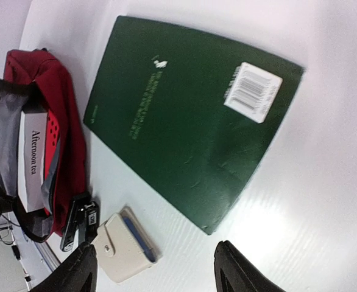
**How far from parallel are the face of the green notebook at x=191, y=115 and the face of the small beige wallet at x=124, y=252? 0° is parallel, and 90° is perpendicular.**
1°

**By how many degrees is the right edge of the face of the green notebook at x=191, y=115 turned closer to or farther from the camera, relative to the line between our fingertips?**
closer to the camera by 39°

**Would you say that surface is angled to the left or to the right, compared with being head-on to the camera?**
to the left

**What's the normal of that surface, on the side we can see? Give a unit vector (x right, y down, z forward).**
(-0.55, 0.05, -0.83)

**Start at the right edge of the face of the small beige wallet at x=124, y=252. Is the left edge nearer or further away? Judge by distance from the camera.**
further away

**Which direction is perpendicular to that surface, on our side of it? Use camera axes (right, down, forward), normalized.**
(-0.54, 0.05, -0.84)

